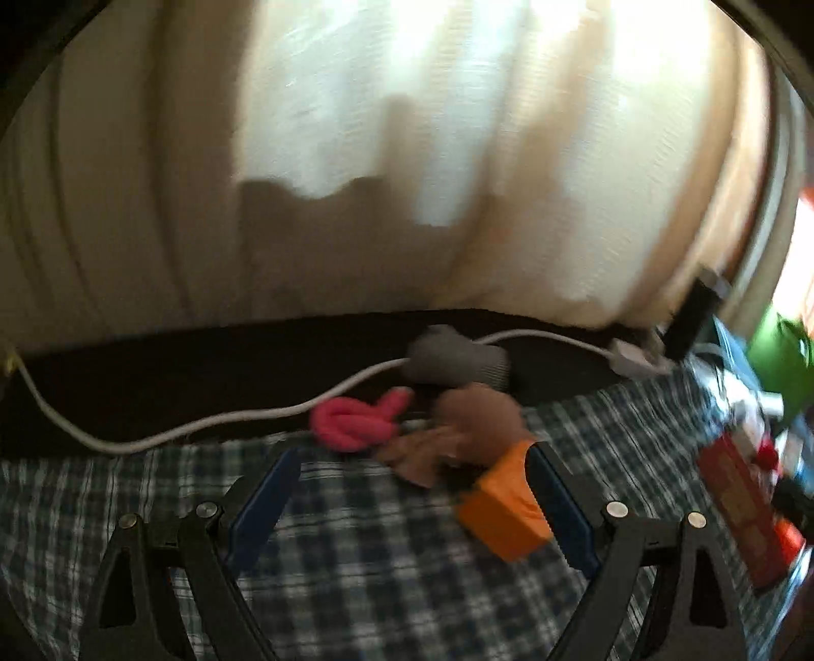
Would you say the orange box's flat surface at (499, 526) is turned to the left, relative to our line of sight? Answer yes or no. yes
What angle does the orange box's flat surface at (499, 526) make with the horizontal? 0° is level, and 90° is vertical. 87 deg
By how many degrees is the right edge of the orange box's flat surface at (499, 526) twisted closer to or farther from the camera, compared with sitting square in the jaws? closer to the camera by 46 deg
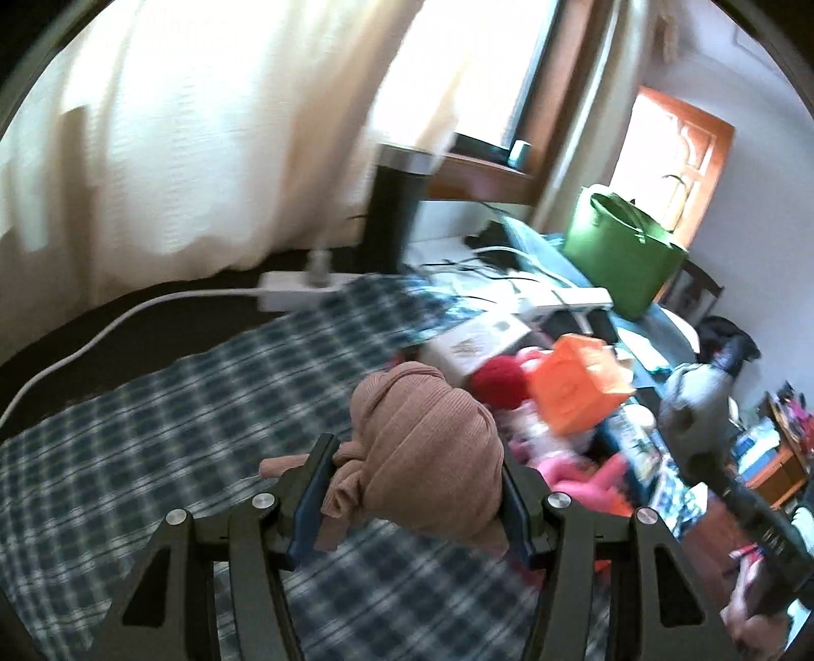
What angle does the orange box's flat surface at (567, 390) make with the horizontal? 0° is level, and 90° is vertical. 70 deg
